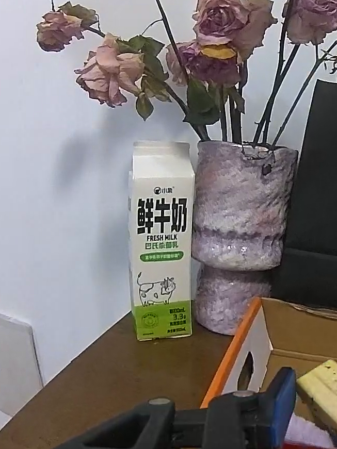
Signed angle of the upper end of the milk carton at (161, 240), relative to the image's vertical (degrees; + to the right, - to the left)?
1

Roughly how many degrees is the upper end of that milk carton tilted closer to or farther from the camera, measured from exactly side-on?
14° closer to the camera.

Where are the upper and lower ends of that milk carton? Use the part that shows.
(166, 142) and (164, 338)

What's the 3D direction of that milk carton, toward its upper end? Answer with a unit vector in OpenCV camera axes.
[0.02, -0.98, -0.19]

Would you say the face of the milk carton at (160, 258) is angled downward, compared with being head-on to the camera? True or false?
True.

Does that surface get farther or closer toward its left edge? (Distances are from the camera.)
Closer.

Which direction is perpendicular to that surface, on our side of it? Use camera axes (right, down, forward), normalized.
[0.16, 0.21, -0.97]

